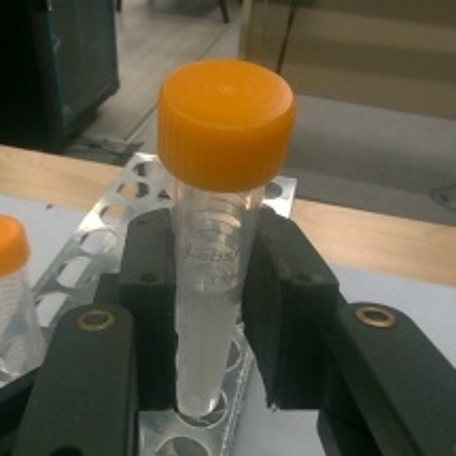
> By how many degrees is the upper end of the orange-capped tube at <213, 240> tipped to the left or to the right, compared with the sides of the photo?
5° right
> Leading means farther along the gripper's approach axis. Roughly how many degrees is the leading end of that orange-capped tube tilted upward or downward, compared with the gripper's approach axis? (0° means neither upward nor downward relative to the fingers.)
58° down
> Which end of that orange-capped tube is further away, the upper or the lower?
lower
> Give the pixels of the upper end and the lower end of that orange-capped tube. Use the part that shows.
<230, 60> and <196, 416>
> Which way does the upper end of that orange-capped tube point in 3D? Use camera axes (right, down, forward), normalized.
[0.09, -0.69, -0.72]
